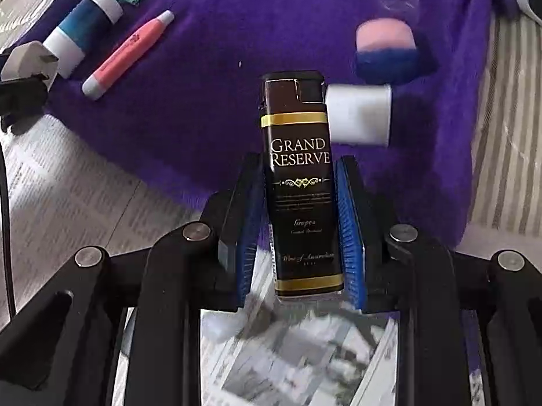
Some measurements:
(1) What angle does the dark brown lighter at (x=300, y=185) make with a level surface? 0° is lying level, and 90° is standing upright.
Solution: 14 degrees
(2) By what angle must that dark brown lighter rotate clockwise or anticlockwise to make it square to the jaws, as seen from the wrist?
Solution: turn it 6 degrees clockwise
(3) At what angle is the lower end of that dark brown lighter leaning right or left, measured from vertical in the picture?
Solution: 5 degrees right
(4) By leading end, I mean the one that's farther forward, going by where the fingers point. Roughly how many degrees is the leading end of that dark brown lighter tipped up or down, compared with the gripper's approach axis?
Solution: 54 degrees up
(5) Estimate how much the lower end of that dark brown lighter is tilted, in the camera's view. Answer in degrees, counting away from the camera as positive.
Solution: -3
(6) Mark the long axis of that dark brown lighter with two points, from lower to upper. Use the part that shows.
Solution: (x=310, y=297) and (x=290, y=71)
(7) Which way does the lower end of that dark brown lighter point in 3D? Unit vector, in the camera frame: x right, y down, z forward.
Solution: (0.07, 1.00, -0.01)
